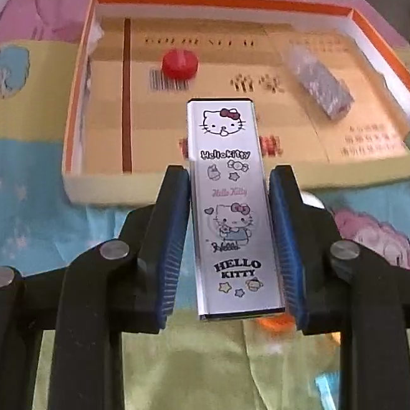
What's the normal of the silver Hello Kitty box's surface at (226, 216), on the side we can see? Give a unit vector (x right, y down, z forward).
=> (0.03, -0.30, -0.95)
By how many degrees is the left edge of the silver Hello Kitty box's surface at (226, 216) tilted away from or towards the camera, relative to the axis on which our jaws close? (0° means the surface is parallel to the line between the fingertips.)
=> towards by 4 deg
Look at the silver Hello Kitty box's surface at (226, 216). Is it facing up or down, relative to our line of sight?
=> up
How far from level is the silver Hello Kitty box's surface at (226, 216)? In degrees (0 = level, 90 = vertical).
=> 16 deg
